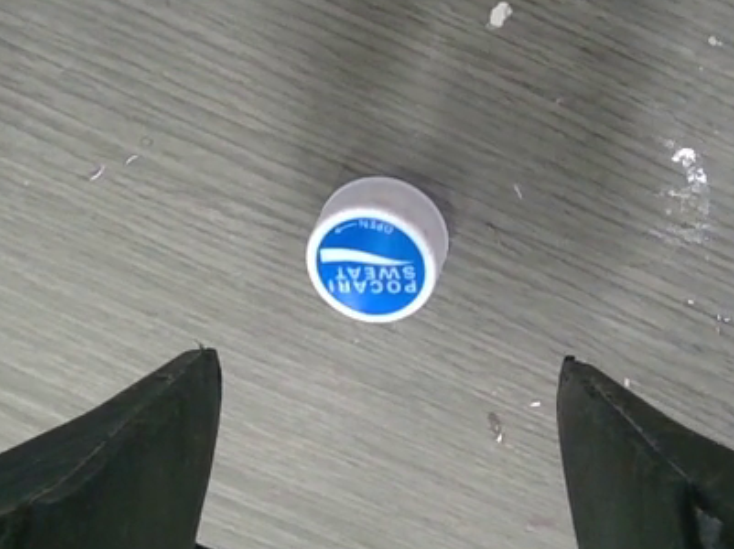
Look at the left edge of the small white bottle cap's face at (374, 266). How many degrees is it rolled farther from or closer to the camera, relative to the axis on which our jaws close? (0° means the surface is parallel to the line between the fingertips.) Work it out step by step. Normal (right, down, forward): x=-0.20, y=0.47, z=-0.86
Line between the fingertips: x=1.00, y=0.00, z=-0.04
Result: farther from the camera by 9 degrees
